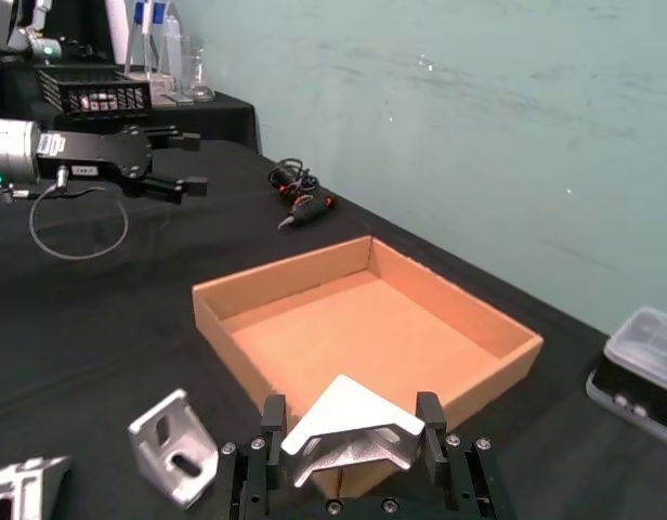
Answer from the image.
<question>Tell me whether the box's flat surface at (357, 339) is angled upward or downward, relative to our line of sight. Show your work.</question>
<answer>Normal (right, down, forward): (0.10, -0.86, -0.50)
Result: Up</answer>
